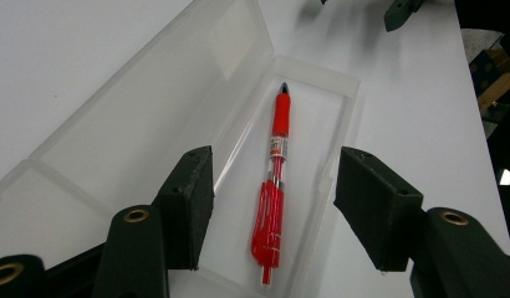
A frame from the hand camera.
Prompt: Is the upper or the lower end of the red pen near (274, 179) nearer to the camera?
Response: lower

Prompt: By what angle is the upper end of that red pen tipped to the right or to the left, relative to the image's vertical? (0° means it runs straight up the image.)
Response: 8° right

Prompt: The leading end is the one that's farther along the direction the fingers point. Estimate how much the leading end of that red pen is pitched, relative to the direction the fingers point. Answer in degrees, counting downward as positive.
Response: -41

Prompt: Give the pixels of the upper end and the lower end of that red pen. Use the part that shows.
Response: (287, 82) and (260, 283)

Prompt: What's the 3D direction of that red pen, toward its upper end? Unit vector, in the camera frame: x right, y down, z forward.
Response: [0.16, -0.84, 0.52]

